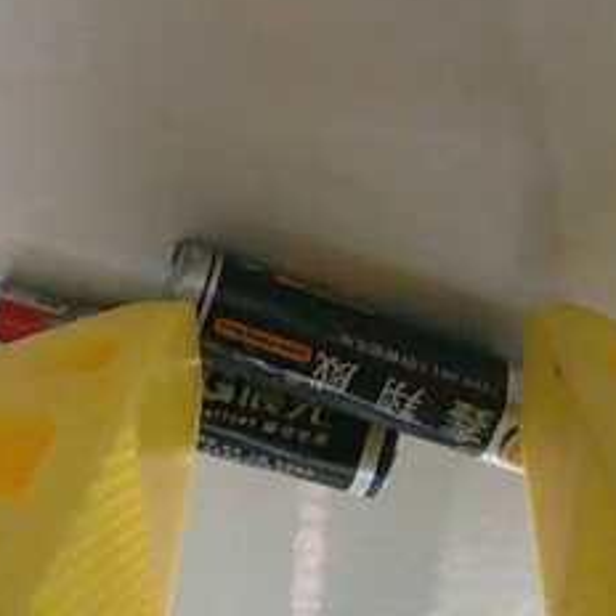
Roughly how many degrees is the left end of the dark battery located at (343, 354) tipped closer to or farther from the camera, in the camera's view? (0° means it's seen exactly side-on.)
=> closer by 14 degrees
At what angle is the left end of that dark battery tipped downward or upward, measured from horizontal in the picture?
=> up by 22 degrees
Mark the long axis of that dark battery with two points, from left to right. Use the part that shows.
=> (162, 280) and (531, 430)
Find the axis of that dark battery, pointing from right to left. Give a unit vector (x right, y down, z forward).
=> (-0.91, -0.36, -0.18)
